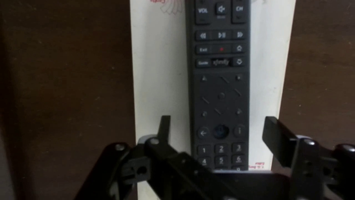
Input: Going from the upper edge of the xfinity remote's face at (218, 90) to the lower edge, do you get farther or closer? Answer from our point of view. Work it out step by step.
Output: Normal (right, down, forward): [0.04, 0.21, -0.98]
Result: farther
